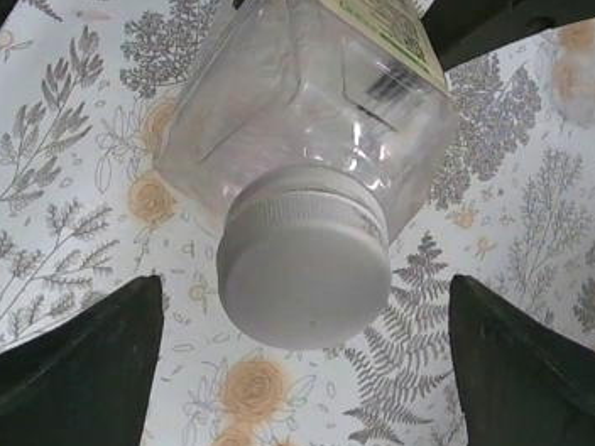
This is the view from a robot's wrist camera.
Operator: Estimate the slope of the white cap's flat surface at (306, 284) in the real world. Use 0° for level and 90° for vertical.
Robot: 31 degrees
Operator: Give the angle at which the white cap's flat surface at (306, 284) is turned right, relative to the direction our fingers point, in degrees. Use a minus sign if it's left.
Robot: 6
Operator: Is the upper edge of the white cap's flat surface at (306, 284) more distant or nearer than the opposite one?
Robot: Nearer
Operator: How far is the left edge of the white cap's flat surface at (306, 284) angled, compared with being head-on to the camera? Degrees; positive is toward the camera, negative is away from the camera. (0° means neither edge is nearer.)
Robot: 7
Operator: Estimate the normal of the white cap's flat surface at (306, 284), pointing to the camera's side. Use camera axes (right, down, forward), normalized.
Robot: x=0.08, y=0.54, z=-0.84
